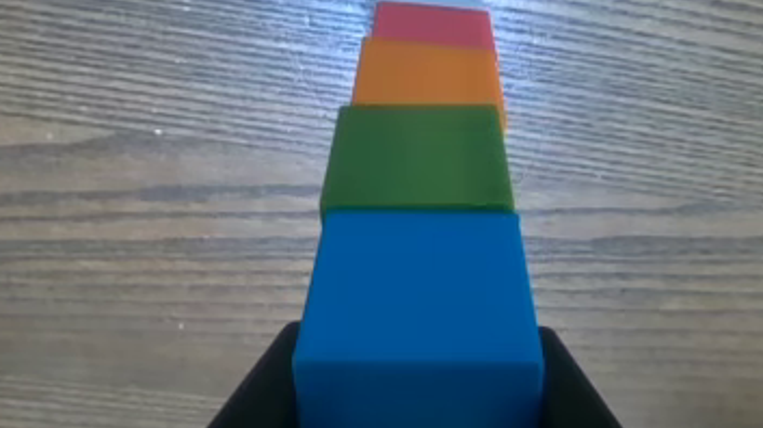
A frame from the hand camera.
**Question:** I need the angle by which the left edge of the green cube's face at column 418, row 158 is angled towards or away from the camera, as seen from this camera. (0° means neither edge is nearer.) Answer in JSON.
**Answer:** {"direction": "away", "degrees": 2}

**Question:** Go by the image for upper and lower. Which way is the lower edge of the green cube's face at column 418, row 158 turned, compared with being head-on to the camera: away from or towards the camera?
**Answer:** towards

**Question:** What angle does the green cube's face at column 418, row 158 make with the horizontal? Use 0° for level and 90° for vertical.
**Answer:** 87 degrees

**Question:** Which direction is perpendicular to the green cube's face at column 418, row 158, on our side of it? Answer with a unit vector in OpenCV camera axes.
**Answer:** x=-0.05, y=-0.75, z=-0.66

